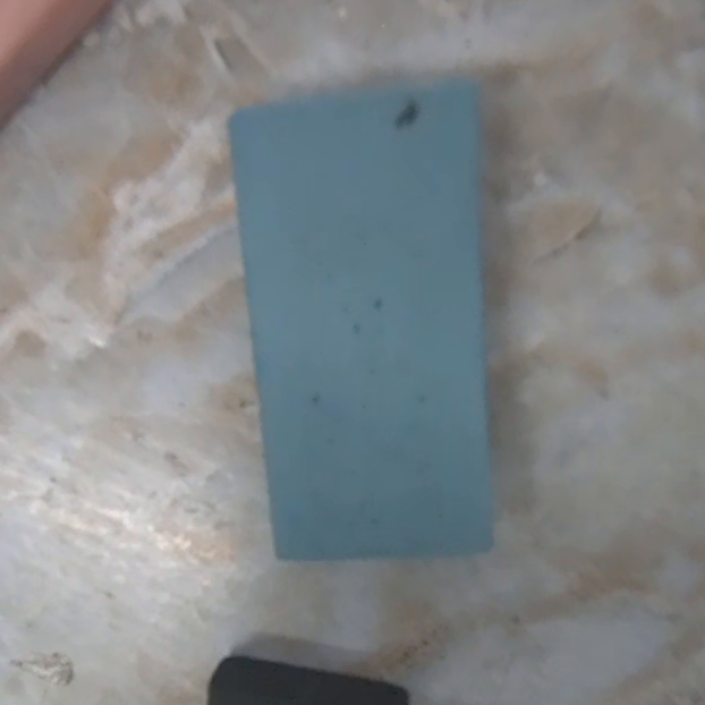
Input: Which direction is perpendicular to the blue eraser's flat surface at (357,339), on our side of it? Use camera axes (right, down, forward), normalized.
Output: x=-0.13, y=0.09, z=-0.99
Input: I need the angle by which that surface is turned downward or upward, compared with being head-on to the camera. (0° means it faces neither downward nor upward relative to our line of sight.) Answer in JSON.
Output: {"direction": "down", "degrees": 5}
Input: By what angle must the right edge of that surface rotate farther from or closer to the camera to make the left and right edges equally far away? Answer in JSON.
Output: {"turn": "farther", "degrees": 7}
